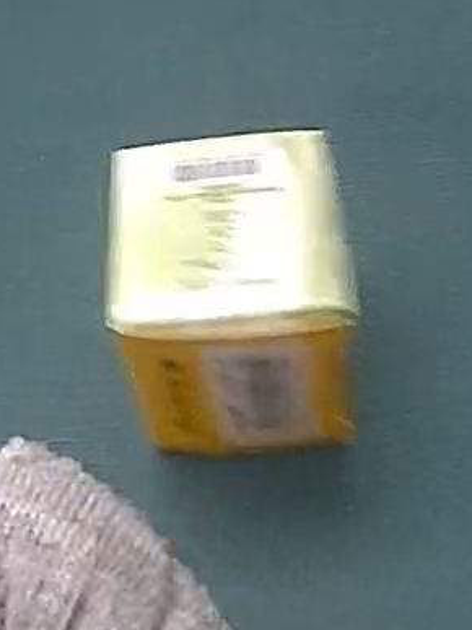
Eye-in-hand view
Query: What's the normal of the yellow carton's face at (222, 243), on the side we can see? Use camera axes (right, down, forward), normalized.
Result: [-0.10, -0.60, -0.80]
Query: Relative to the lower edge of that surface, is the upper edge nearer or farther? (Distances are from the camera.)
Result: farther
